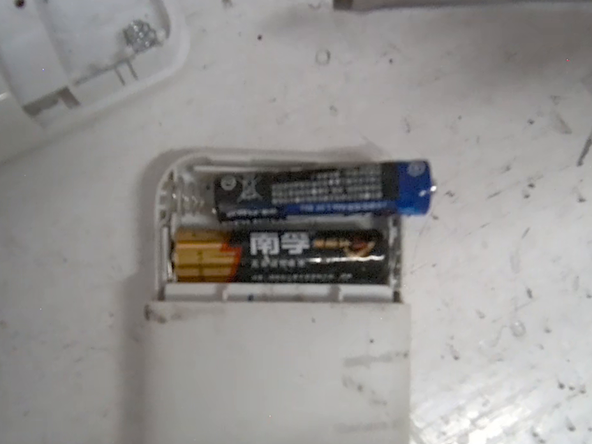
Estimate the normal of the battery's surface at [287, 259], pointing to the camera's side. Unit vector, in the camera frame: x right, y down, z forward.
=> (0.10, -0.19, -0.98)
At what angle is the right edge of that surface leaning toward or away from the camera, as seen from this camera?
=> away from the camera by 5°
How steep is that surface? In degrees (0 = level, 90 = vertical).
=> 1°
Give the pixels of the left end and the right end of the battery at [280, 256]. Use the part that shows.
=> [172, 258] and [389, 255]
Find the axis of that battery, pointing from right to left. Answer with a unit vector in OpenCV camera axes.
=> (-1.00, 0.01, -0.10)
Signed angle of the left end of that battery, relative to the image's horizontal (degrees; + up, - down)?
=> -1
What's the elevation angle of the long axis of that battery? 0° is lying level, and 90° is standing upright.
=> 1°
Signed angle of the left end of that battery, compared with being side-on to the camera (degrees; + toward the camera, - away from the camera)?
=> 4
